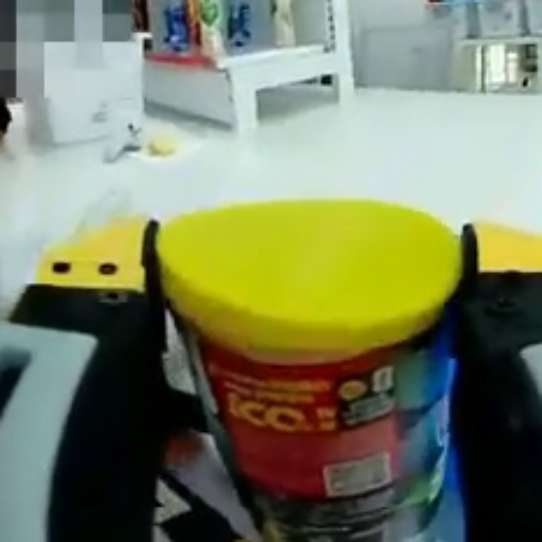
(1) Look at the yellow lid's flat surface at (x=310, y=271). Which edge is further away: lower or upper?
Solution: upper
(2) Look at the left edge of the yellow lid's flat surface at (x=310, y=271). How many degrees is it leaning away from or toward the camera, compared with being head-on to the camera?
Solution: toward by 6°
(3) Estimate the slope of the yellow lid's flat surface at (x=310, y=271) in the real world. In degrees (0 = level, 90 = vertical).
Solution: 10°
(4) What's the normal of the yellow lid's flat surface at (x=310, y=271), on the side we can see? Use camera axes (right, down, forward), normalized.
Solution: [0.03, -0.80, -0.60]
